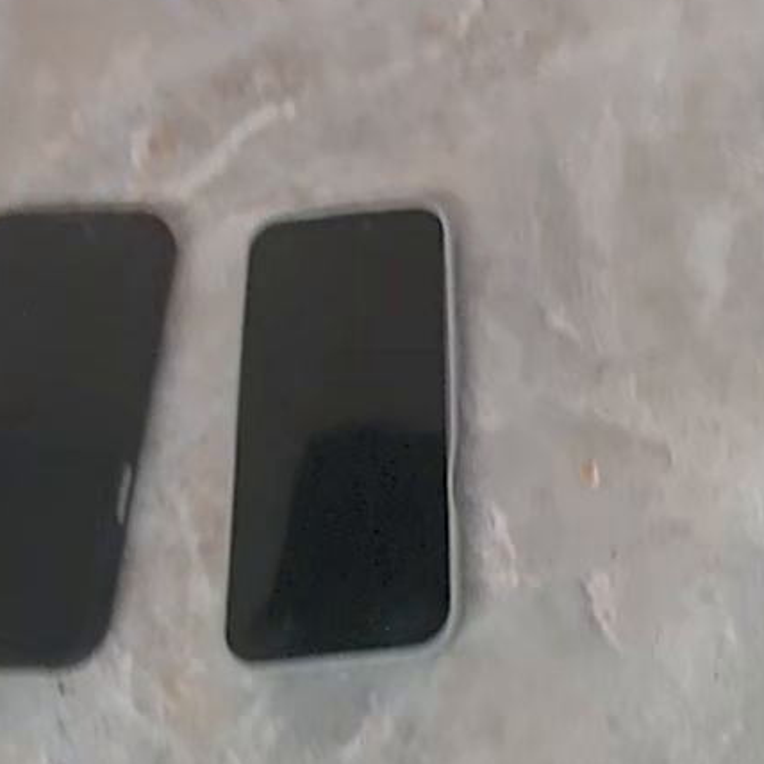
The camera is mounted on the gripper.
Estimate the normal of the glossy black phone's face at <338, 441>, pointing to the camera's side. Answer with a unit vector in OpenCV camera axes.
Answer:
x=-0.24, y=-0.35, z=-0.91
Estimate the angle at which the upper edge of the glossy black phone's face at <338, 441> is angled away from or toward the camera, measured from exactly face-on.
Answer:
away from the camera by 18°
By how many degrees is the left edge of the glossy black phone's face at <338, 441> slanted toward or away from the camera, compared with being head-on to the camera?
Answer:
away from the camera by 17°
